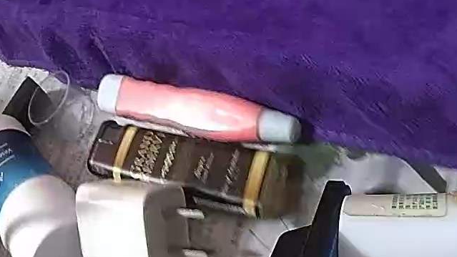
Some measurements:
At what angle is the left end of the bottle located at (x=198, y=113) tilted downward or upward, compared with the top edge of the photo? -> Upward by 11 degrees.
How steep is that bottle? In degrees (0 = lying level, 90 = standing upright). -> 1 degree.
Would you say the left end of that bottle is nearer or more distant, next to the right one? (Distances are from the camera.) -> More distant.
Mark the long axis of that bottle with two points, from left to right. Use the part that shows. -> (x=97, y=91) and (x=300, y=132)
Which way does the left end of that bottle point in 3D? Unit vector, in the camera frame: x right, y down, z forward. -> [-0.87, -0.16, 0.47]
